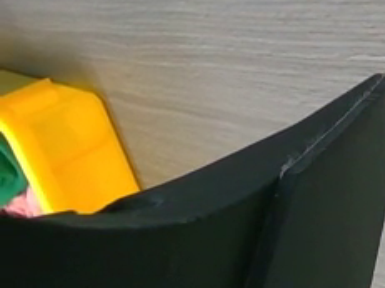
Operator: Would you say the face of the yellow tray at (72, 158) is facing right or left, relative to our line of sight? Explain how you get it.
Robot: Normal (right, down, forward): [0.58, 0.08, -0.81]
Result: right
